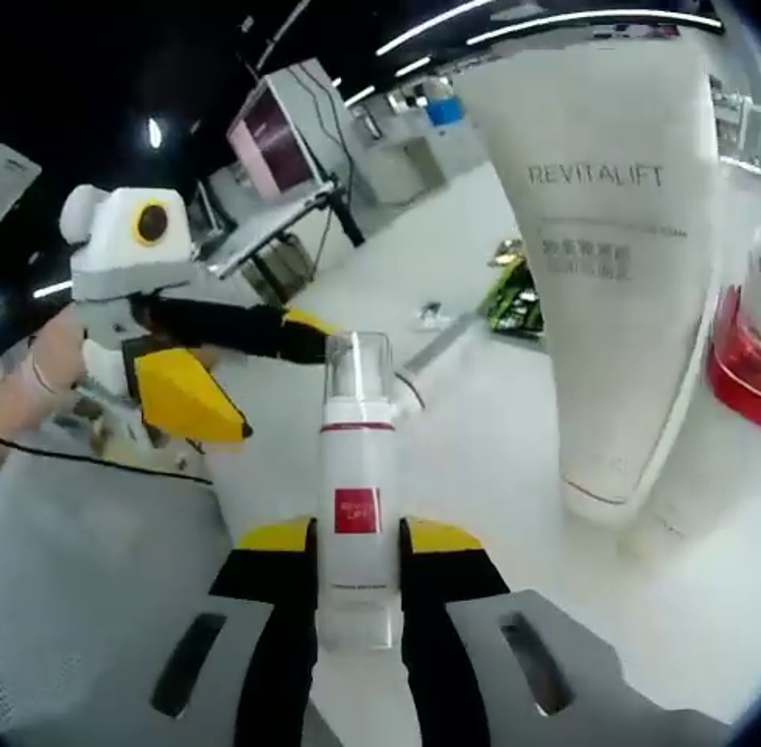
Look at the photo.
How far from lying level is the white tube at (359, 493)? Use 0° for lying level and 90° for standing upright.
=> 24°.
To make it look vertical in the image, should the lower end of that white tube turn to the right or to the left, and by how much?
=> 0°.
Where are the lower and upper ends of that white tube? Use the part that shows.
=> (360, 650) and (359, 333)
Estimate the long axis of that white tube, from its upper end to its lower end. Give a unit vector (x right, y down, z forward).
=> x=0.03, y=0.92, z=-0.38
